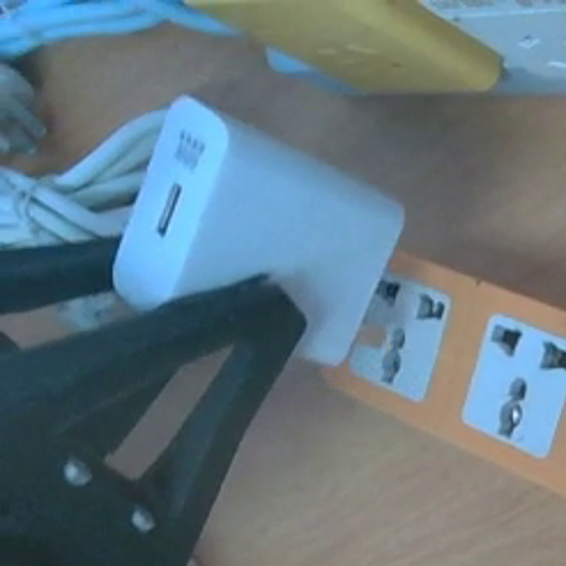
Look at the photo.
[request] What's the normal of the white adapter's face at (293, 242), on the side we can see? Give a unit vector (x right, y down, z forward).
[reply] [0.40, 0.40, -0.82]
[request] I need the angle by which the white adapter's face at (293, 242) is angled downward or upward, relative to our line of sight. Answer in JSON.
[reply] {"direction": "down", "degrees": 24}
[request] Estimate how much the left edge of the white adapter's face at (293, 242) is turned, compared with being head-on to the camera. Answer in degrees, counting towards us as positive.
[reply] 26
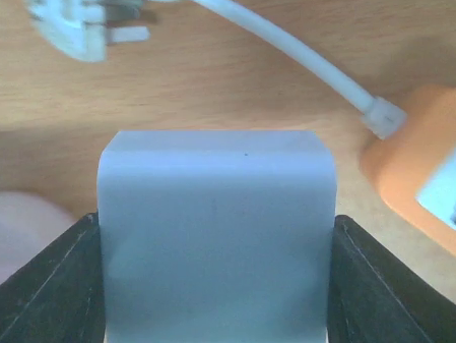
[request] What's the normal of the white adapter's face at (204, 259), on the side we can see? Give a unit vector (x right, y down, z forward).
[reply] [0.04, 0.32, -0.95]
